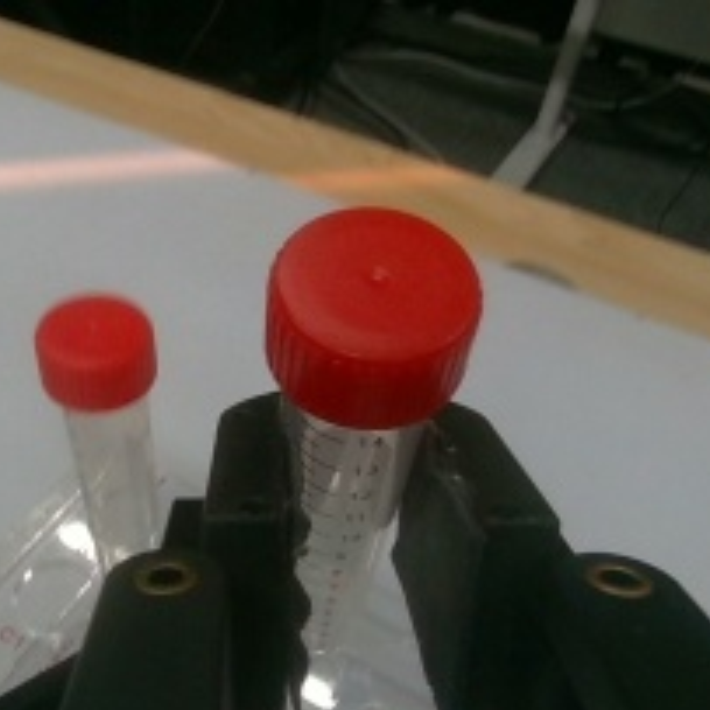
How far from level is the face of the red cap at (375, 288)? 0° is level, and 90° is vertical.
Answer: 10 deg
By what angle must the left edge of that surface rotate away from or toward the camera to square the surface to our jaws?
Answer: 0 deg
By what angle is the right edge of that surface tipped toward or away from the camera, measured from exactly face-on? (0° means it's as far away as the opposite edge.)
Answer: 8 deg away
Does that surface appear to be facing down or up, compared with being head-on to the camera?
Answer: up
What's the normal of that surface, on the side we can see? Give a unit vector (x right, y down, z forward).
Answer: [0.09, -0.58, -0.81]
